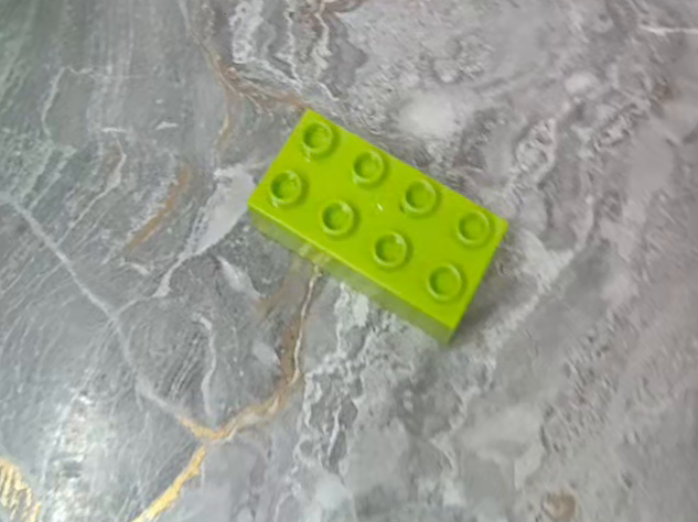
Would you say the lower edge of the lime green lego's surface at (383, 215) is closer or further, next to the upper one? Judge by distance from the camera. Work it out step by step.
Normal (right, down, forward): [-0.03, -0.29, -0.96]
Result: closer
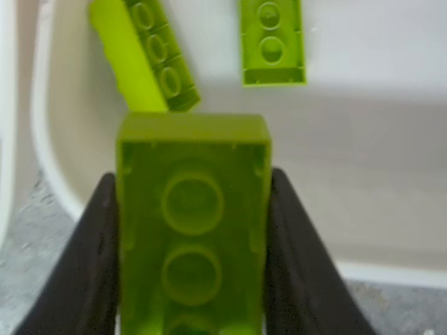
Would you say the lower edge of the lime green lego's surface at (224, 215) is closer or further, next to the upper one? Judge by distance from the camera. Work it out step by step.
Normal (right, down, forward): [0.07, 0.36, -0.93]
Result: further
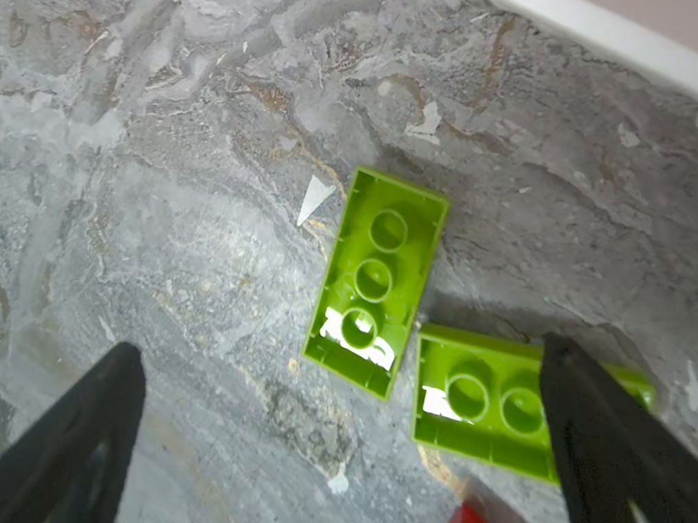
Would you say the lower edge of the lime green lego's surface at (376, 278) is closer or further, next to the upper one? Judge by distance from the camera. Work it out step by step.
Normal (right, down, forward): [-0.27, 0.26, -0.93]
Result: further
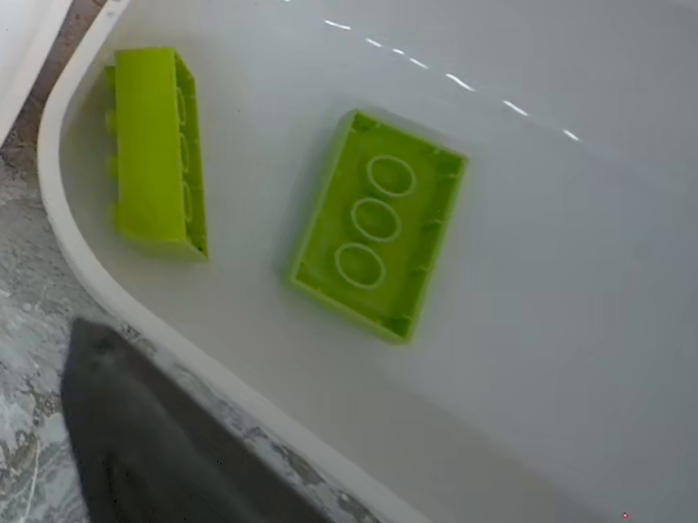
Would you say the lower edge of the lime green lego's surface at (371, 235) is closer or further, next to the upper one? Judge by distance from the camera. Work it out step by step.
Normal (right, down, forward): [0.37, -0.14, -0.92]
Result: closer
